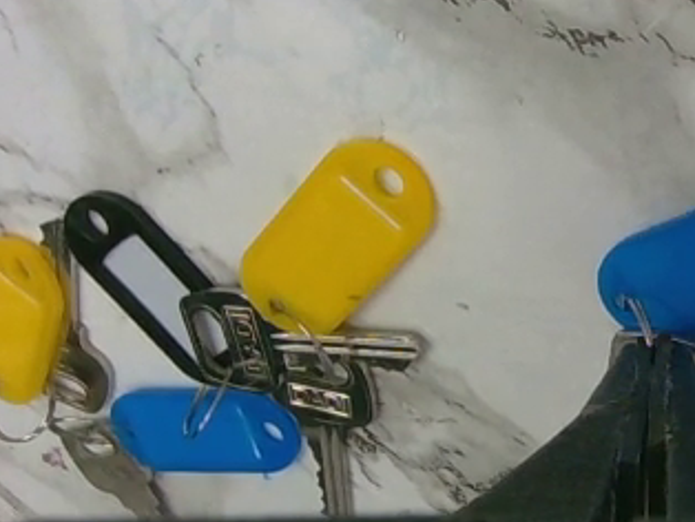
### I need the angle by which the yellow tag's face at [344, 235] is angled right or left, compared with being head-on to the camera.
30° left

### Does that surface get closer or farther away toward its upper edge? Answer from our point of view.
closer

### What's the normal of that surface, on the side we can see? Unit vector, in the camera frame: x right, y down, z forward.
x=-0.45, y=0.43, z=-0.79

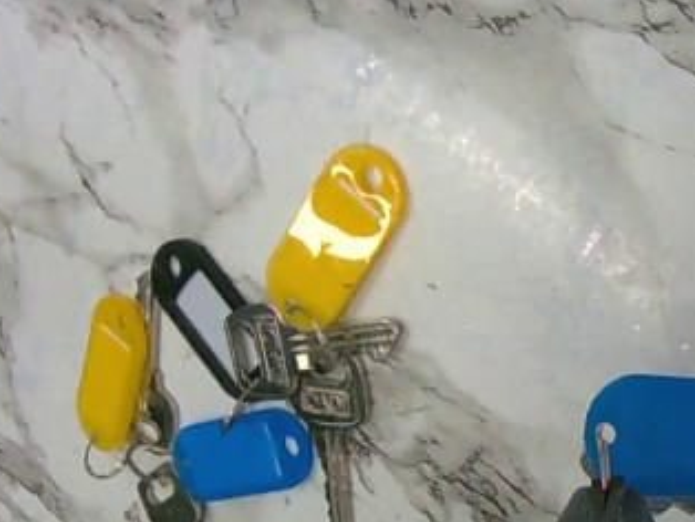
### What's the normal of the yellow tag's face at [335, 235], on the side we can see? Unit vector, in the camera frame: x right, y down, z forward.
x=-0.58, y=0.07, z=-0.81

